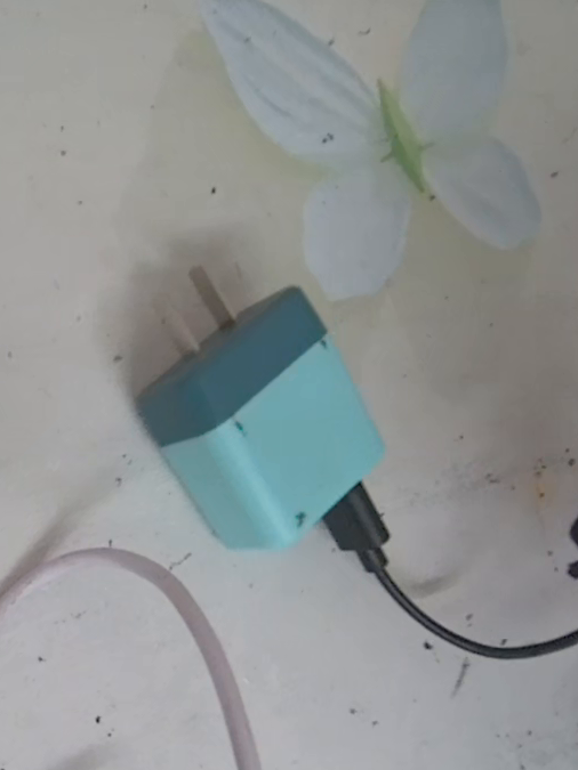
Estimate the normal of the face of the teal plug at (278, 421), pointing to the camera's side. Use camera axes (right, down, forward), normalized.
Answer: (0.63, -0.15, -0.77)
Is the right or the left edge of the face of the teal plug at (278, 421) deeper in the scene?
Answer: the right edge
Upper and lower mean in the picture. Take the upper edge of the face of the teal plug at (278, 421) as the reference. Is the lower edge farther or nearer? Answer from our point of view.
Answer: nearer
